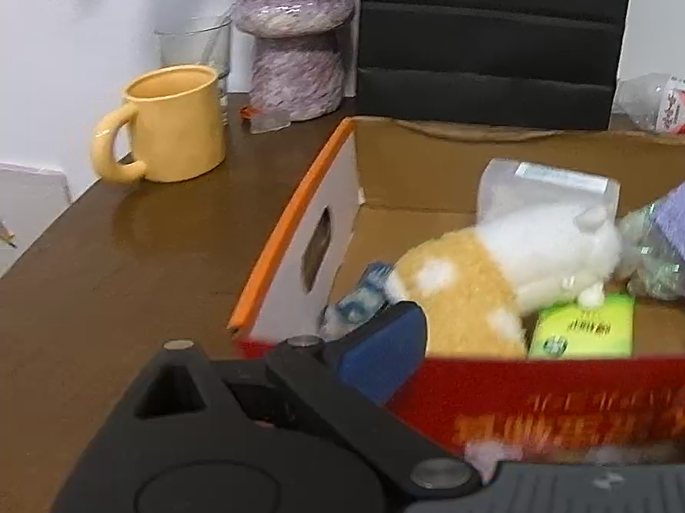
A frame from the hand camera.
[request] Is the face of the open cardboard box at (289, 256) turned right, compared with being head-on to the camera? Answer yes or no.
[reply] Yes
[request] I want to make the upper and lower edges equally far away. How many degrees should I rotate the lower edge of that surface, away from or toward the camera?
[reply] Turn it 2 deg away from the camera
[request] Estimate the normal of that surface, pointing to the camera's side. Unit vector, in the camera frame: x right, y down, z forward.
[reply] (0.96, -0.02, -0.27)
